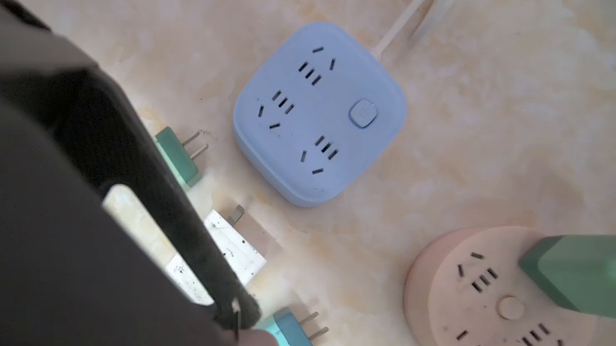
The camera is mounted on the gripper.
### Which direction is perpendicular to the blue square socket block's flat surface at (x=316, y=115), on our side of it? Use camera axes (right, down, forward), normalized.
x=0.21, y=-0.23, z=-0.95

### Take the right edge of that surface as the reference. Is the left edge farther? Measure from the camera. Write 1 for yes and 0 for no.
0

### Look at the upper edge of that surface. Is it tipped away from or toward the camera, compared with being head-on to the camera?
Away

